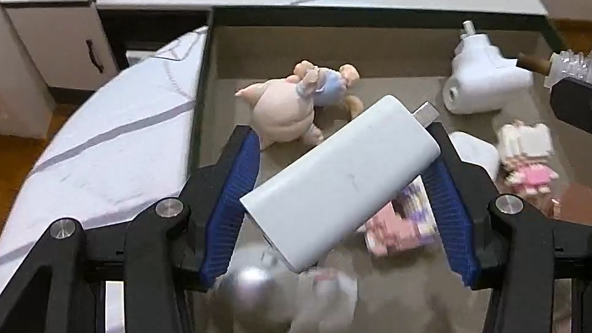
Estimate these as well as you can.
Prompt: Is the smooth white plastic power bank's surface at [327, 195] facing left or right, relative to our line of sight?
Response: Right

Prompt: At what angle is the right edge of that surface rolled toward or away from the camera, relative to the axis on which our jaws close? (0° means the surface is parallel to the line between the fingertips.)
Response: Away by 14 deg

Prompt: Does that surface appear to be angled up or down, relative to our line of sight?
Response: Up

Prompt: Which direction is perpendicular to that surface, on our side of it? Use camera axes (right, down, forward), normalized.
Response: [0.16, -0.28, -0.95]

